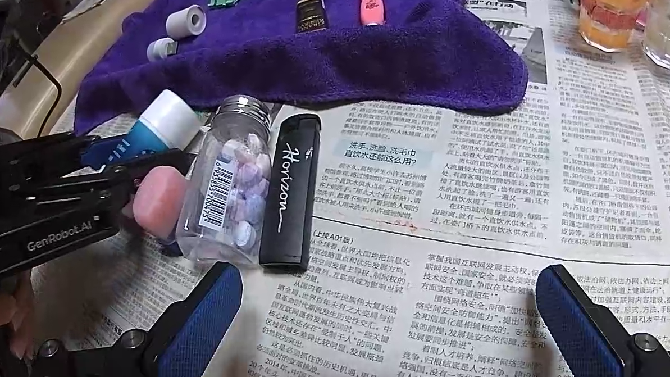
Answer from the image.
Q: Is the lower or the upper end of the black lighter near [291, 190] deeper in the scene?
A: Upper
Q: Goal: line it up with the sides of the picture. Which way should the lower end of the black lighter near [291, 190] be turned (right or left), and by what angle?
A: Turn it 8 degrees right
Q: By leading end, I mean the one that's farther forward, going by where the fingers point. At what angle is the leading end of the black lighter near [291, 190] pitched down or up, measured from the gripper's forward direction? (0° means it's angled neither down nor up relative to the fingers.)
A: 44 degrees up
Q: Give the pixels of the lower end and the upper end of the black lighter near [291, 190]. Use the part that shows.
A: [282, 269] and [303, 112]
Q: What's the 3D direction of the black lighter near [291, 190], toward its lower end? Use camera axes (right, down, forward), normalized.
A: [-0.07, 0.88, -0.46]
